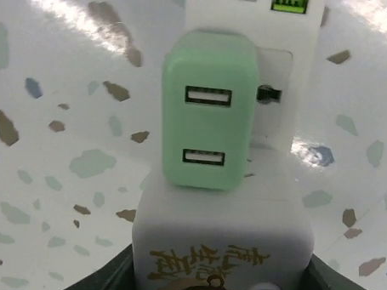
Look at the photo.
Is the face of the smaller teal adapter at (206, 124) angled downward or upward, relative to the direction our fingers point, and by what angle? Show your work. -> Normal (right, down, forward): x=-0.08, y=0.42, z=-0.90
Fingers: x=0.06, y=-0.63, z=0.77
Result: Upward by 14°
